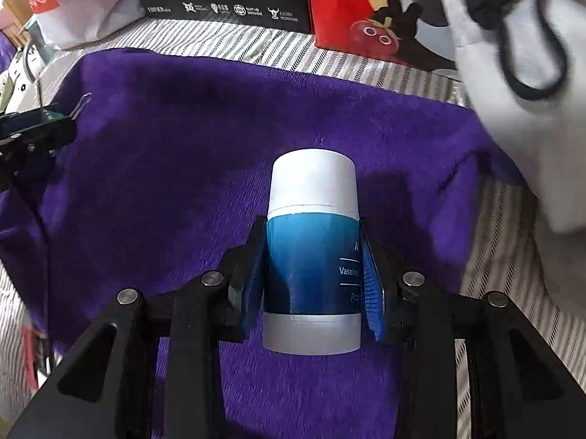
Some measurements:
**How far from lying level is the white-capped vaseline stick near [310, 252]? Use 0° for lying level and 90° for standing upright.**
1 deg.

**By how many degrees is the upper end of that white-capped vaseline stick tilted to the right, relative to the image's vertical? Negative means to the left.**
1

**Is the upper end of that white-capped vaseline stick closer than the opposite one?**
Nope.

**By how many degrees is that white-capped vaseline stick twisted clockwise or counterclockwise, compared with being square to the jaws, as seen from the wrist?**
Clockwise by 2 deg.

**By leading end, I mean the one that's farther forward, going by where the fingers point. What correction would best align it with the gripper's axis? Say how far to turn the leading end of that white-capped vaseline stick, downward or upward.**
Turn it downward by 47 deg.

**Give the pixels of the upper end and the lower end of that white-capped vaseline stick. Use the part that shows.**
[313, 149] and [308, 354]

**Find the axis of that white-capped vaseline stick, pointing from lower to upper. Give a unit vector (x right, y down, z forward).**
[0.05, -0.97, 0.24]

